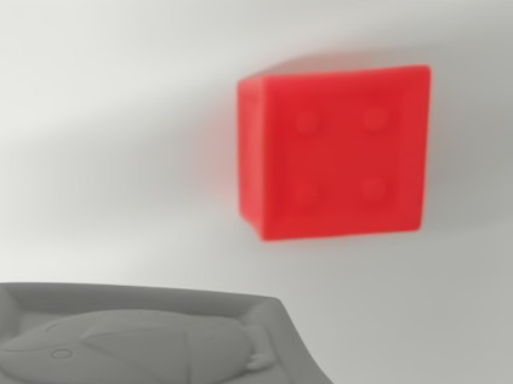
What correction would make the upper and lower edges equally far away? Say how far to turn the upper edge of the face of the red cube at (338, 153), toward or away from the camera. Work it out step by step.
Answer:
Normal (right, down, forward): (0.14, 0.13, -0.98)
Result: turn it away from the camera by 5 degrees
